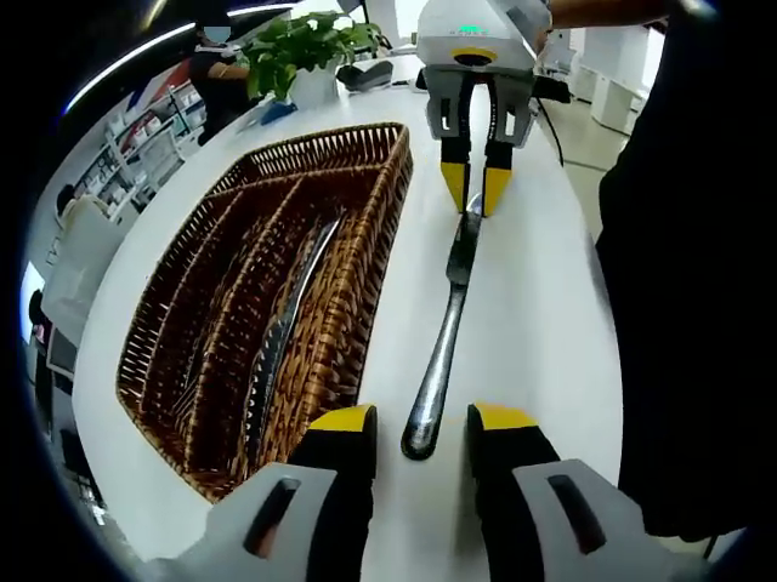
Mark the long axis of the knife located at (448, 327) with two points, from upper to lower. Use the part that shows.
(474, 193) and (415, 460)
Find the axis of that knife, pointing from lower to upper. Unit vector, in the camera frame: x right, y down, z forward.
(0.30, -0.83, 0.47)
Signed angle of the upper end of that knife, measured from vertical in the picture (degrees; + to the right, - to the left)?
13
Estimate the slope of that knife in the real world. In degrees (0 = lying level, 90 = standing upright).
0 deg
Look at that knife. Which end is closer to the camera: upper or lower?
lower
